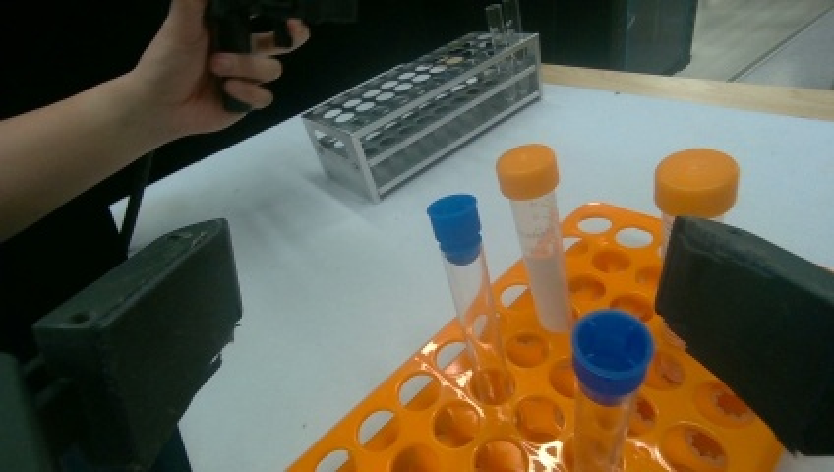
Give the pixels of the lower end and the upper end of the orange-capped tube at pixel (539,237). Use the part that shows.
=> (556,332) and (523,145)
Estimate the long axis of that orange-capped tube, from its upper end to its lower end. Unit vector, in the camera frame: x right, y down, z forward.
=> x=0.30, y=0.77, z=0.56
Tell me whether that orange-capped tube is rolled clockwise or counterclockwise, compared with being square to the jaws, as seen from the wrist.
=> Counterclockwise
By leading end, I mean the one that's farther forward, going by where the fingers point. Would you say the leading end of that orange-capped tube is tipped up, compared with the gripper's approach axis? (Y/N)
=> N
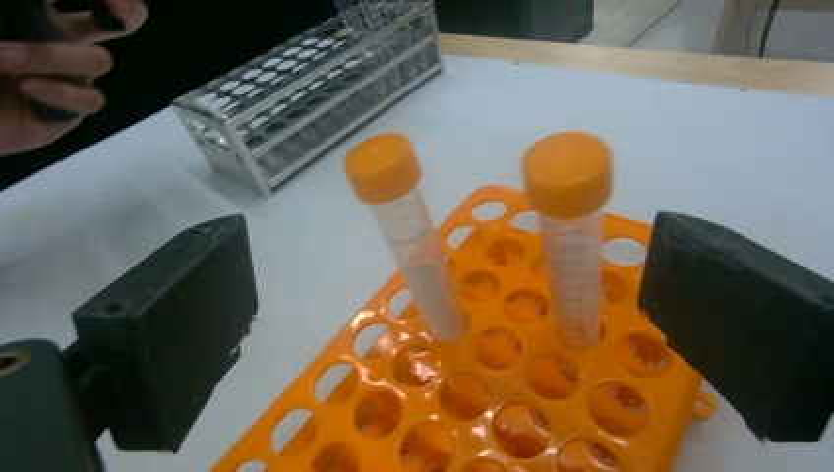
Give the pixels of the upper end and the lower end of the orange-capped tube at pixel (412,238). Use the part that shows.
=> (371,137) and (453,340)
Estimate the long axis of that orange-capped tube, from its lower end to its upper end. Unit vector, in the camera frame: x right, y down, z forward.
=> x=-0.28, y=-0.71, z=-0.65
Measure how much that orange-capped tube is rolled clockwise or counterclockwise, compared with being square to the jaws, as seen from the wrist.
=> 18 degrees counterclockwise
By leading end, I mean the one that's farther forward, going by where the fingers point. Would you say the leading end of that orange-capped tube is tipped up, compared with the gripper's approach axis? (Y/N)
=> N
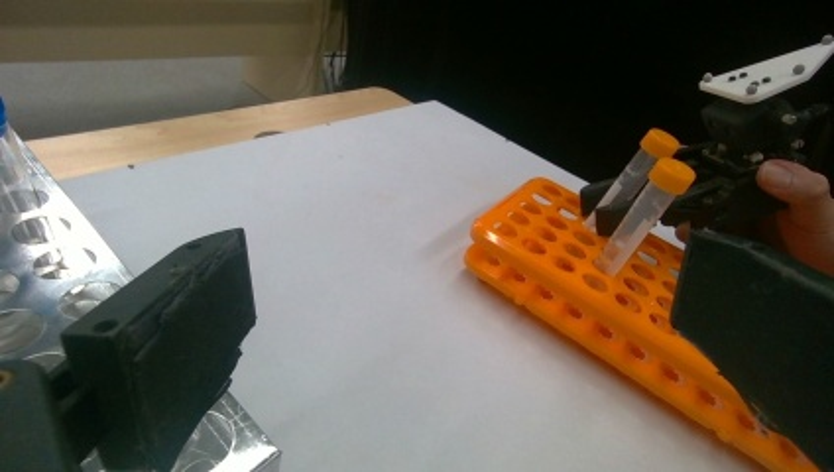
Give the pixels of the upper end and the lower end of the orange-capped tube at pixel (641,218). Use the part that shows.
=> (681,162) and (603,271)
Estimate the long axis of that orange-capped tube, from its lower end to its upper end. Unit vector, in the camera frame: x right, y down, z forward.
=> x=0.17, y=-0.71, z=-0.68
